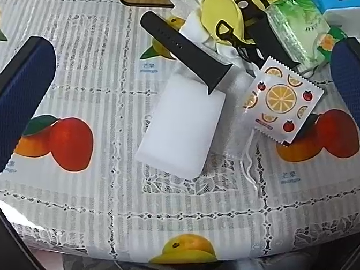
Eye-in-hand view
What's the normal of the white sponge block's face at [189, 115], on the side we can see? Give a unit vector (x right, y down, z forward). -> [0.10, -0.20, -0.97]
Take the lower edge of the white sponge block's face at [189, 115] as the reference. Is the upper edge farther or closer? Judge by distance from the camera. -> farther
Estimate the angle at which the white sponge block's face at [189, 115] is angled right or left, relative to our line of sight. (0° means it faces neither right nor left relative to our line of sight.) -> 7 degrees right
